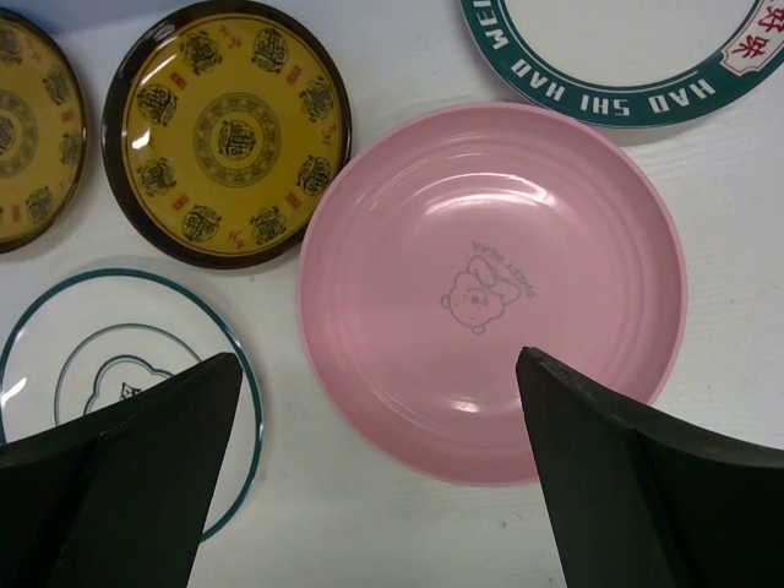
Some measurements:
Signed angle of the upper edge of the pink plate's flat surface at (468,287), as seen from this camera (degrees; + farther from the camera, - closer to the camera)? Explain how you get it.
Normal (right, down, forward): (-0.14, 0.06, -0.99)
Result: -3
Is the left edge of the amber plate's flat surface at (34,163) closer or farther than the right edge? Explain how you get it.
Normal (right, down, forward): (-0.19, 0.05, -0.98)
Result: Farther
